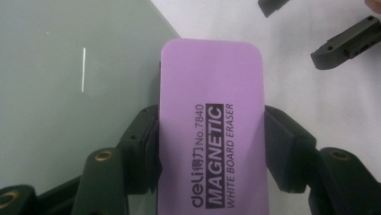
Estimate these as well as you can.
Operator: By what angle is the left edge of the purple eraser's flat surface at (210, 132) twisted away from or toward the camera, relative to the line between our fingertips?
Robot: 7 deg toward
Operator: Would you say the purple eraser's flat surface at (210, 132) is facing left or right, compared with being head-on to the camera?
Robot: right
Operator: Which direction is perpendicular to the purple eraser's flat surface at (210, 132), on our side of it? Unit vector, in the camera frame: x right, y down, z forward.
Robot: (0.12, -0.14, -0.98)
